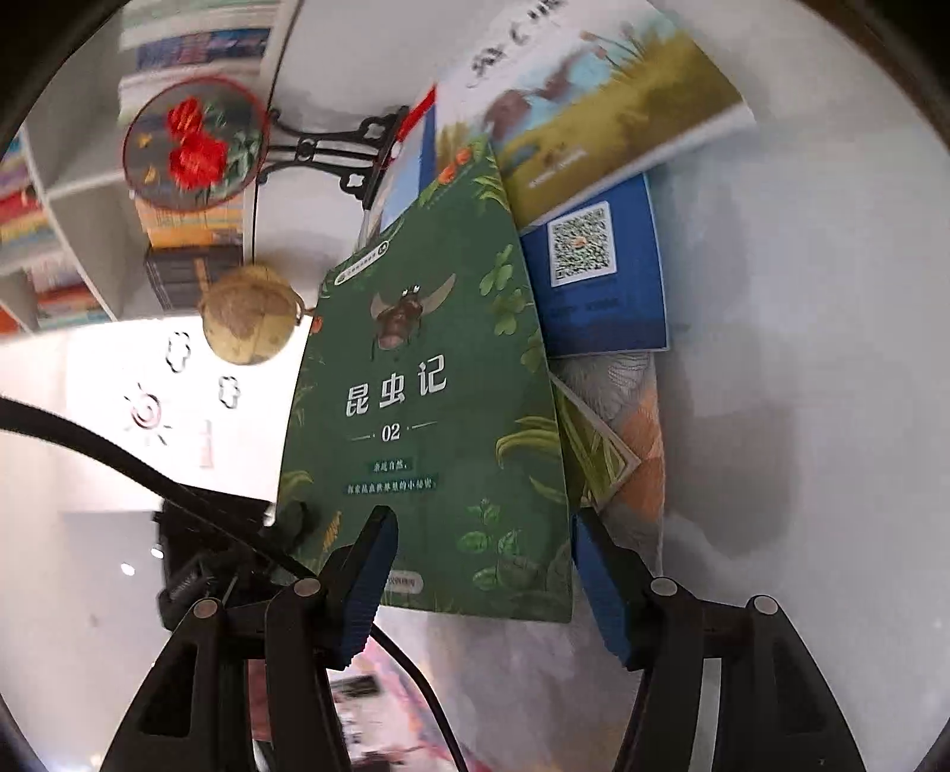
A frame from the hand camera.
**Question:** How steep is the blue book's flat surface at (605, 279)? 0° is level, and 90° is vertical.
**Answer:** 3 degrees

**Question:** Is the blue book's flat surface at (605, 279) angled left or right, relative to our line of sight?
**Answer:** left

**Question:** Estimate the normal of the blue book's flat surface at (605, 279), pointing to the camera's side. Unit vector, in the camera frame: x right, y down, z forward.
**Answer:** x=-0.78, y=0.01, z=-0.62

